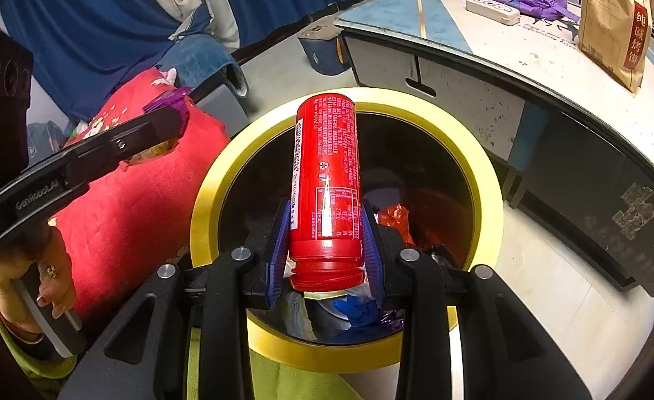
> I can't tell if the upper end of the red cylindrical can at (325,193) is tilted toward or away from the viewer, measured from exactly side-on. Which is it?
Away.
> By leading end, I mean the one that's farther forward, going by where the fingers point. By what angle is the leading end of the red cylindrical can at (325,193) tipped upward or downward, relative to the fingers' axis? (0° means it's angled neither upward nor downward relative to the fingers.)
47° up.
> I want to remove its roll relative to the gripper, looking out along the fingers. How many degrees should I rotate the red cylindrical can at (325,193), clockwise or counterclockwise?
0°.
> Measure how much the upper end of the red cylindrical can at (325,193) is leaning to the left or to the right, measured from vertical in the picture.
0°.
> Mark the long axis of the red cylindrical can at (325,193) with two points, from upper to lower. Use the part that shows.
(325,93) and (326,291)
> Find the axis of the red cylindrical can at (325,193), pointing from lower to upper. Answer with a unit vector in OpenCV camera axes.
(0.00, -0.96, 0.28)
